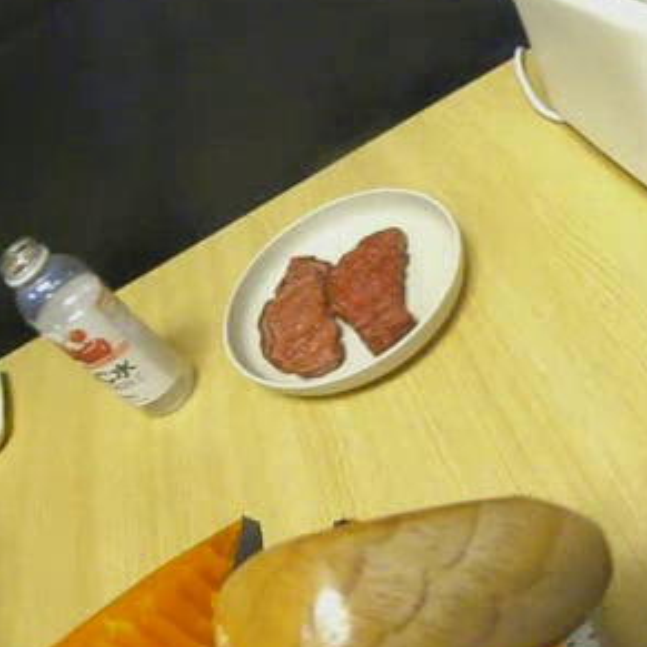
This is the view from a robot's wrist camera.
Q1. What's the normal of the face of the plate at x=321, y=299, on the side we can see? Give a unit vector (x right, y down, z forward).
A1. x=-0.48, y=-0.55, z=-0.68

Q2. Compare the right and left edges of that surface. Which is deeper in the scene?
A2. the left edge

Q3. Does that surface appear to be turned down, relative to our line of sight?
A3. no

